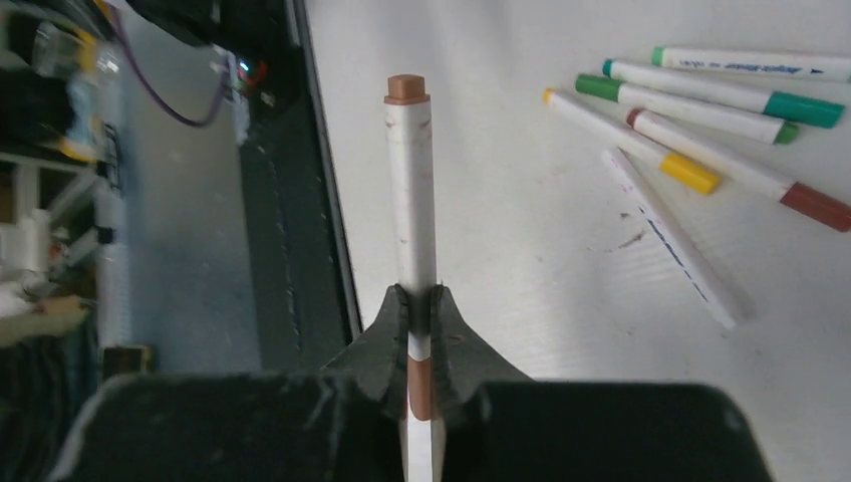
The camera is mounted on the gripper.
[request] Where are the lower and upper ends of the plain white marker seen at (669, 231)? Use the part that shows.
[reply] (737, 325) and (608, 148)
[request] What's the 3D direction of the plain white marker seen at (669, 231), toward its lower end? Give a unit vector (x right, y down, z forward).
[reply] [0.46, 0.84, -0.28]
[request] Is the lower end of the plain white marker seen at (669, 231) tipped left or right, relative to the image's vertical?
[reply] right
